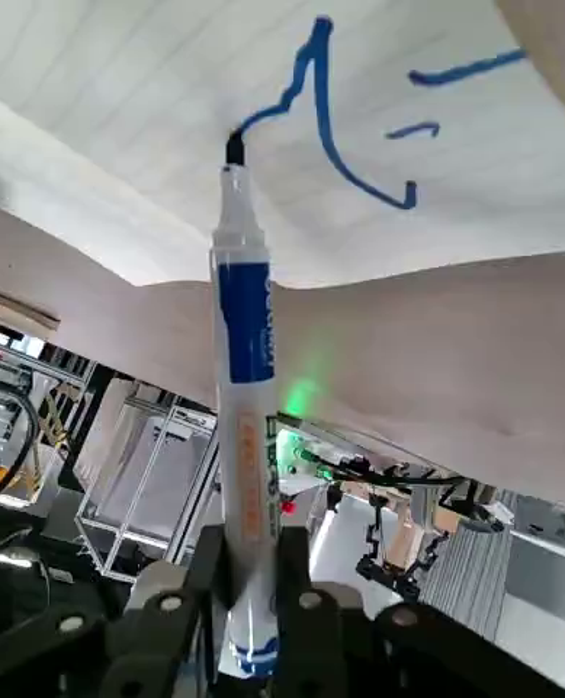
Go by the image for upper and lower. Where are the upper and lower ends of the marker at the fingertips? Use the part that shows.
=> <234, 131> and <259, 676>
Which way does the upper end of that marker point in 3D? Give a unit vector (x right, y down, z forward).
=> x=-0.03, y=-0.99, z=-0.17
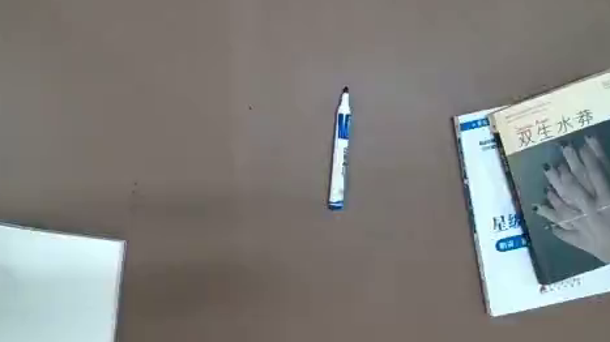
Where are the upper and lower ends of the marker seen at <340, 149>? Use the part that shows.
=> <346, 86> and <335, 209>
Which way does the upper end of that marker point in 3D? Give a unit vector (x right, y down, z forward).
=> x=0.08, y=-1.00, z=-0.01
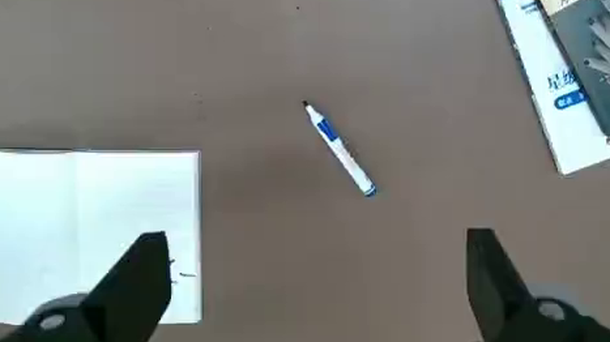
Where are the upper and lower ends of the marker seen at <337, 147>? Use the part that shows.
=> <304, 100> and <372, 195>
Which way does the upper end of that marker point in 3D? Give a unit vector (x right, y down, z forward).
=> x=-0.59, y=-0.79, z=-0.15
